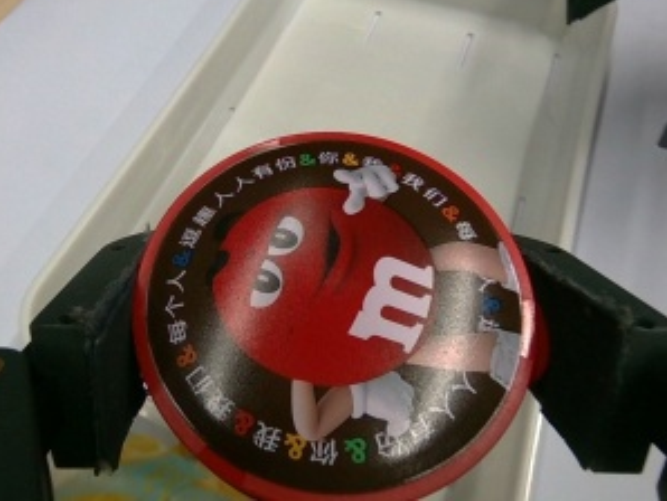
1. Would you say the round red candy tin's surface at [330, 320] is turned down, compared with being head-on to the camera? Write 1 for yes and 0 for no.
0
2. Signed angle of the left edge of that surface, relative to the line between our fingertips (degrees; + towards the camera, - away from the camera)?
-1
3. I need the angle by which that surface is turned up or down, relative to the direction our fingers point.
42 degrees up
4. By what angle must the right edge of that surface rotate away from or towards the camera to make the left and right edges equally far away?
turn it 5 degrees towards the camera
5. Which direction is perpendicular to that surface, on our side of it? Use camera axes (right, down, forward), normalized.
x=0.08, y=-0.37, z=-0.92
